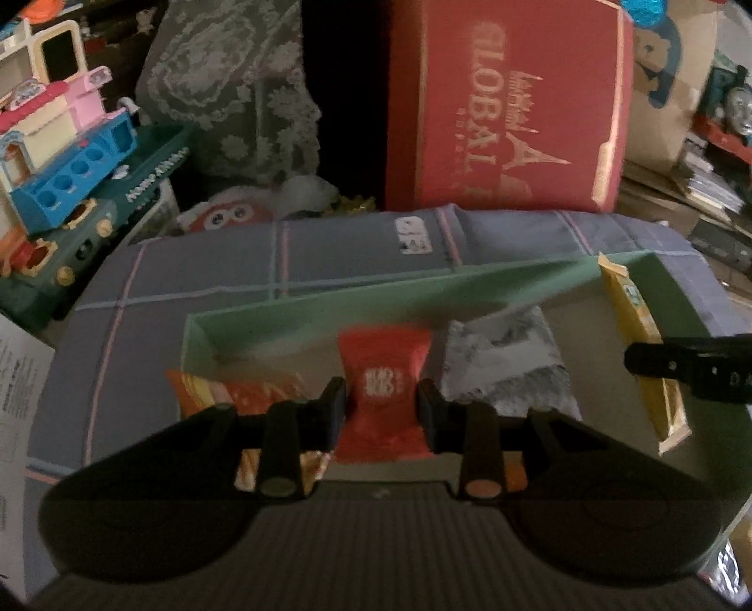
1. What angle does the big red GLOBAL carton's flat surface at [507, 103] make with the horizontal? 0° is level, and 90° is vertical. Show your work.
Normal (right, down, forward): (-0.03, 0.54, -0.84)
Up: (0.02, -0.62, -0.79)
Result: 71°.
